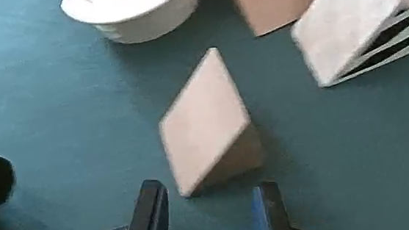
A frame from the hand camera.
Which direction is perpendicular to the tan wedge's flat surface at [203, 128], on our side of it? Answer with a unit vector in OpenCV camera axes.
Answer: [-0.78, -0.10, -0.61]
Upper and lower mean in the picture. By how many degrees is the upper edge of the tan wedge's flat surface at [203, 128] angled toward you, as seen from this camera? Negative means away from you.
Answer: -8
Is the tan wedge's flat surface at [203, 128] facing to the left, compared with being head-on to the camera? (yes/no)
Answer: yes
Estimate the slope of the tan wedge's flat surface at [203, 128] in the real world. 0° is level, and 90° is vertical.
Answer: 41 degrees
